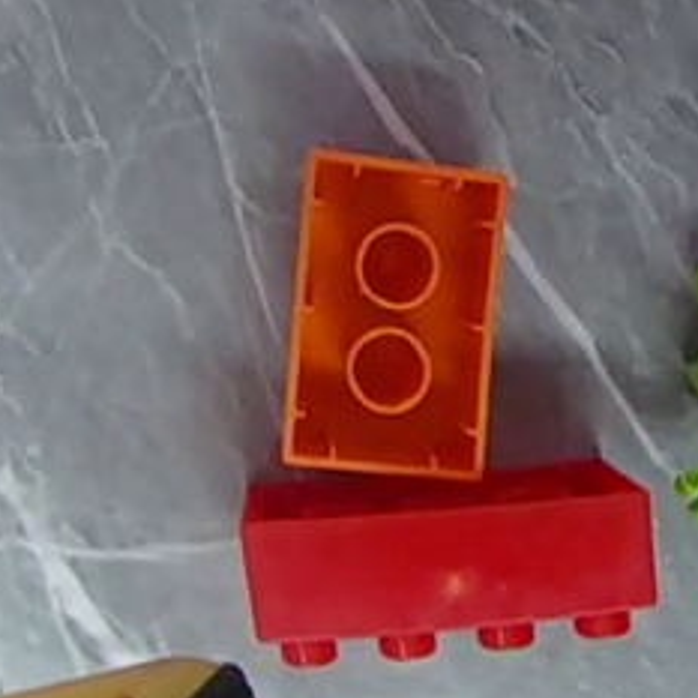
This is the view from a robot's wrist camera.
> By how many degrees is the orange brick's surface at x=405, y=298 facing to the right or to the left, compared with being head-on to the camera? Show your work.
Normal (right, down, forward): [0.05, 0.09, -0.99]
Result: Right by 5°
